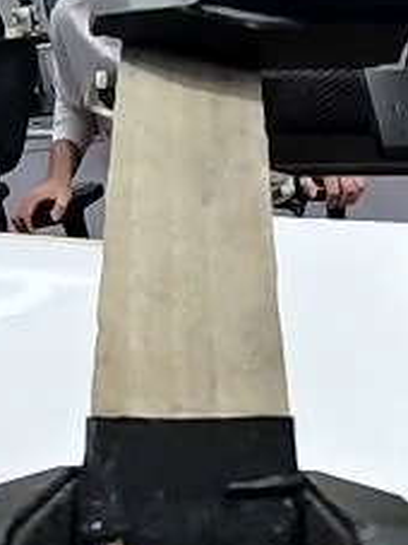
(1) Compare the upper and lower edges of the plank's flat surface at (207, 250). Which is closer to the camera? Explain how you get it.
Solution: Normal (right, down, forward): [0.09, -0.68, -0.73]
Result: lower
